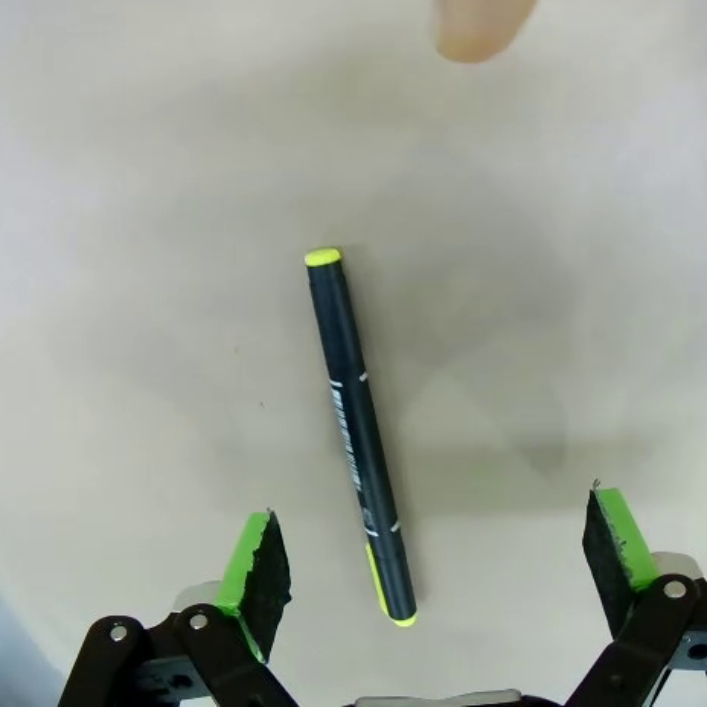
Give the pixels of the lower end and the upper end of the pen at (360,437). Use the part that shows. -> (403,626) and (321,248)
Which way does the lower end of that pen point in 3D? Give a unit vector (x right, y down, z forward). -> x=0.18, y=0.92, z=0.35
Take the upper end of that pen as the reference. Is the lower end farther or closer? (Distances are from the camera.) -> Farther
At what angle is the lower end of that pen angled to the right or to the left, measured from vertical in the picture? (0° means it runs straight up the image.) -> Right by 12 degrees
